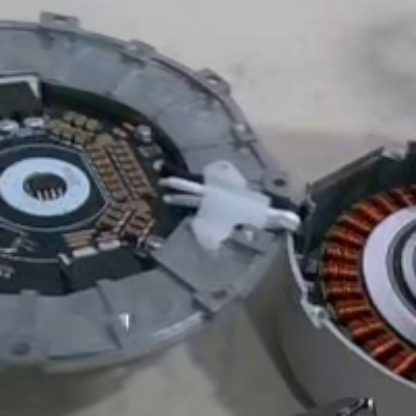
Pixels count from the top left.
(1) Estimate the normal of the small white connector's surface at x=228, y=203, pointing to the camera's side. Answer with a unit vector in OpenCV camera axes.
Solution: x=0.01, y=-0.65, z=-0.76
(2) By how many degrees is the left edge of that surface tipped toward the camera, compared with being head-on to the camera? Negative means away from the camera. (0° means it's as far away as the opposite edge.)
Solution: 2
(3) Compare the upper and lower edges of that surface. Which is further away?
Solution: The upper edge
